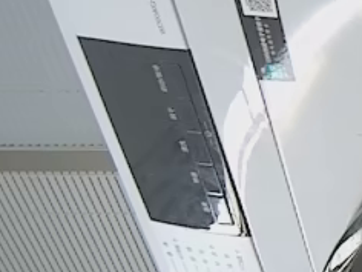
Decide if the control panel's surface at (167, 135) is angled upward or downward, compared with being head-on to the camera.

downward

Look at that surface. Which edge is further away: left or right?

the left edge

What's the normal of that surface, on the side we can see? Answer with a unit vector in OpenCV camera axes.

(-0.53, 0.56, -0.64)

